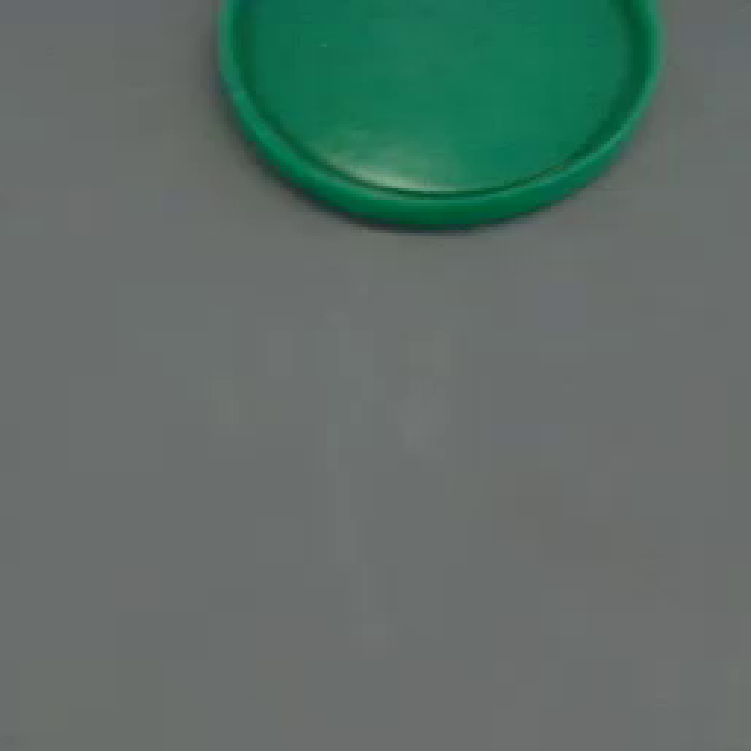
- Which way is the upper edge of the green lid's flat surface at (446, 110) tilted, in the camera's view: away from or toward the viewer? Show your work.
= Normal (right, down, forward): (0.04, -0.59, -0.81)
Result: away from the viewer
